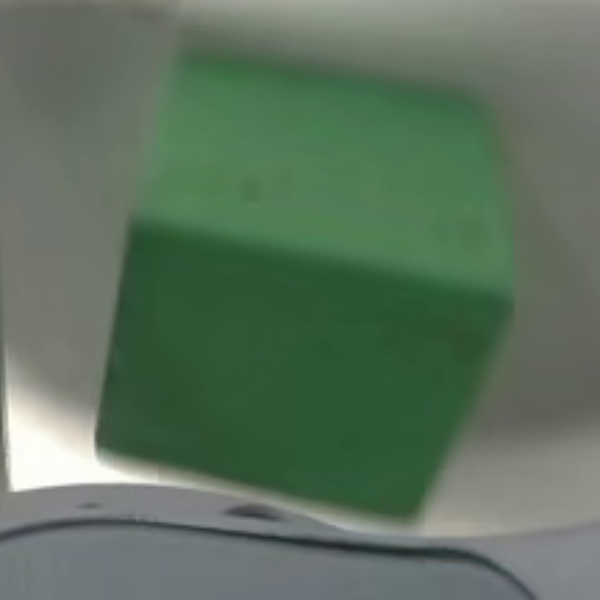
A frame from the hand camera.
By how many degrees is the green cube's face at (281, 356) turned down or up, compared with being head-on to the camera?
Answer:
Down by 38°
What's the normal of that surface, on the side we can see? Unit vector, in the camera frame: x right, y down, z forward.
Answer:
x=0.06, y=0.58, z=-0.82
